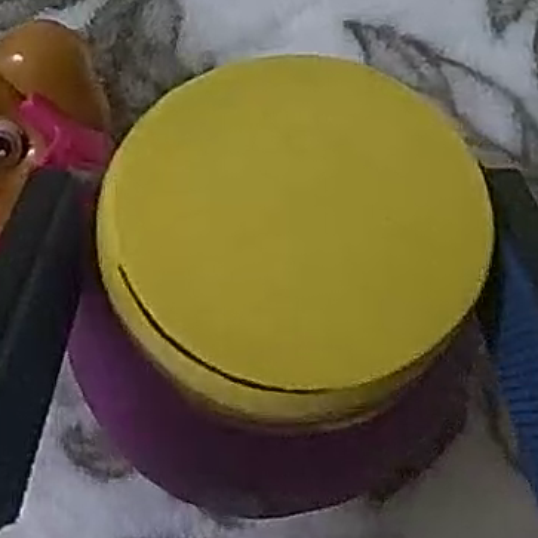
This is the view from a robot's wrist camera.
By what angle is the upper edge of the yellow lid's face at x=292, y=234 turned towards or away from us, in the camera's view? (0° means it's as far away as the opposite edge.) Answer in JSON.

{"direction": "away", "degrees": 21}

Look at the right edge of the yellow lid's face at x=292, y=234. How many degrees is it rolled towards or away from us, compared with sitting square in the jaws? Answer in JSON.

{"direction": "away", "degrees": 8}

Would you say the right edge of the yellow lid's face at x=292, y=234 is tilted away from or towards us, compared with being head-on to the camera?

Away.

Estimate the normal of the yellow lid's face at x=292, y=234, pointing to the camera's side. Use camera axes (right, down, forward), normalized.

[0.16, -0.31, -0.94]

